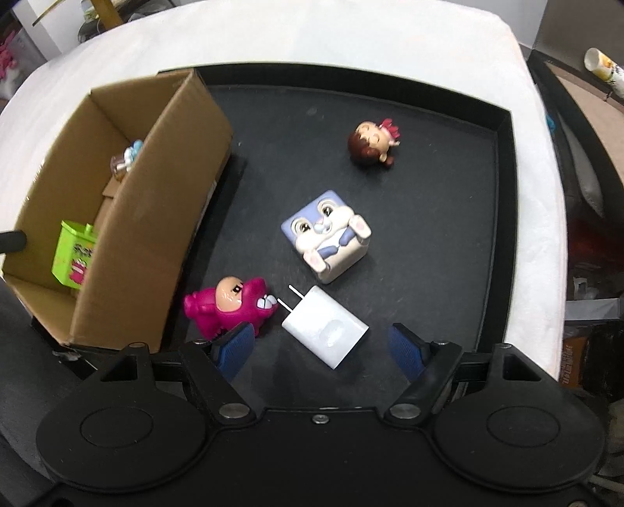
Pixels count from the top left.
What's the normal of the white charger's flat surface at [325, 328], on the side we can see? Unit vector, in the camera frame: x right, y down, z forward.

(-0.16, -0.24, -0.96)

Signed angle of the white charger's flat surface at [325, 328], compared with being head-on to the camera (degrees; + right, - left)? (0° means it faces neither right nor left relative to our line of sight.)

-7

